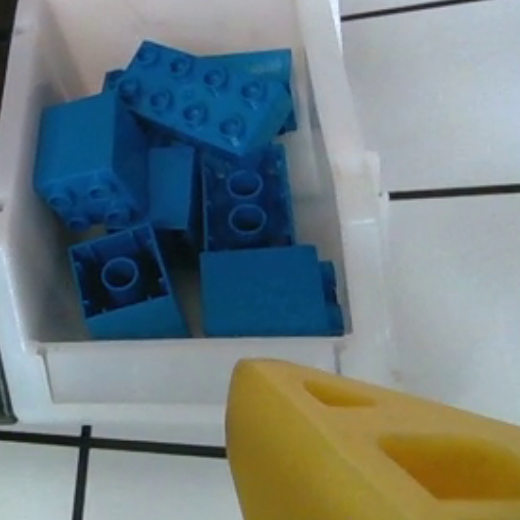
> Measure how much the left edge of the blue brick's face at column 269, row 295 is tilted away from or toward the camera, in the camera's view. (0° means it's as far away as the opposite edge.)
3 degrees away
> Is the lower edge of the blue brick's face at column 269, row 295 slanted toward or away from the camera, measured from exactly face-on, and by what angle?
28 degrees toward
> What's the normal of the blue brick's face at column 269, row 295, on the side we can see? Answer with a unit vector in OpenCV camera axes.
(-0.06, -0.50, -0.86)
